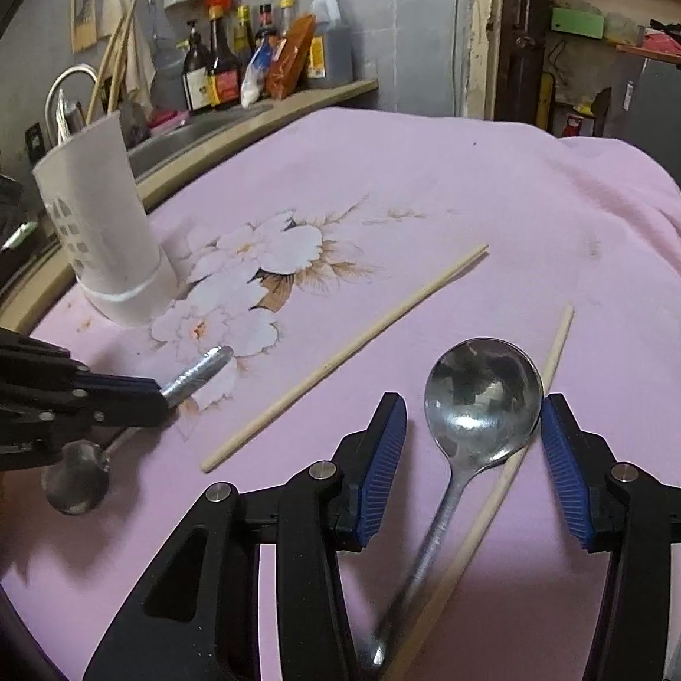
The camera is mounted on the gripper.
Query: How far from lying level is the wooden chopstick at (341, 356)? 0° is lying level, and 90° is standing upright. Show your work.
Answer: Ends: right (488, 246); left (203, 471)
Axis, left to right (right, down, forward): (0.78, -0.58, 0.25)
Up: (-0.23, -0.63, -0.74)
Result: 0 deg
